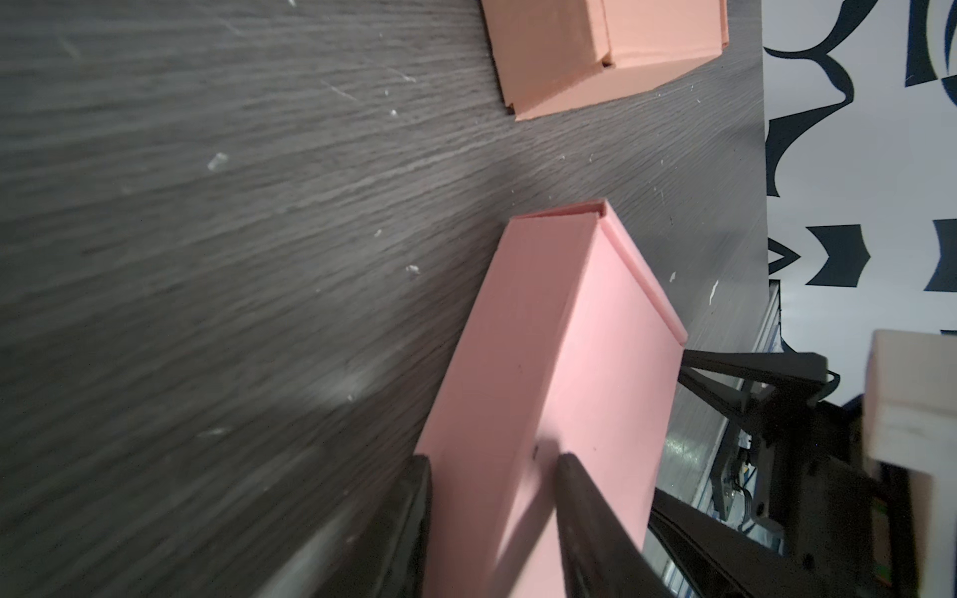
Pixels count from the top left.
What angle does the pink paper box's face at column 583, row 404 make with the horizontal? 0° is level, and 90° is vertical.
2°.

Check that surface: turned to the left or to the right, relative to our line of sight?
Right.

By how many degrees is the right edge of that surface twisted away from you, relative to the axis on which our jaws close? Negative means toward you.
44

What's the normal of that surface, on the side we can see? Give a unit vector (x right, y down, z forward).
(0.67, 0.07, -0.74)

